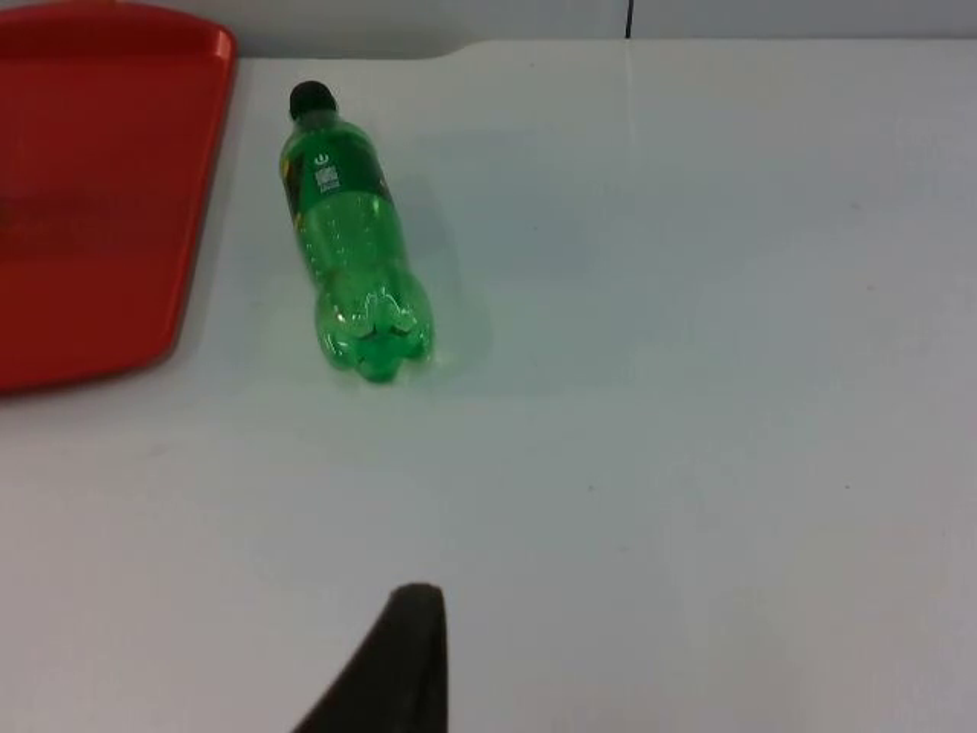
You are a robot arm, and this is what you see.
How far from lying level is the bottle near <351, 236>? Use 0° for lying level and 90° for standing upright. 8 degrees
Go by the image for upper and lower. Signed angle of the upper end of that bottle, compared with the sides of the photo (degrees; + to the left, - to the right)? 16
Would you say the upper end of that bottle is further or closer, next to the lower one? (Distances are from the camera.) further
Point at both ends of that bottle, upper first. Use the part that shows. <306, 81> and <393, 379>
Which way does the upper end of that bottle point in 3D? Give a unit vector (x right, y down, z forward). x=-0.28, y=-0.81, z=0.52
